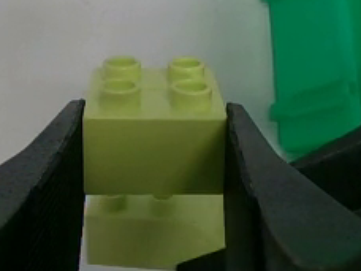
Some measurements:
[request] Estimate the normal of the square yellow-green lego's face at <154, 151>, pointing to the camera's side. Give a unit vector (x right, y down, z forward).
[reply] [0.06, 0.40, -0.91]
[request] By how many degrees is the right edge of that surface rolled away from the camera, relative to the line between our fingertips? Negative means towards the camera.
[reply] 5
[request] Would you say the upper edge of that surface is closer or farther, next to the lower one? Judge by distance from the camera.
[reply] Closer
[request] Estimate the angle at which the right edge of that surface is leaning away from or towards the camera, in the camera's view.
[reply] Away from the camera by 2°
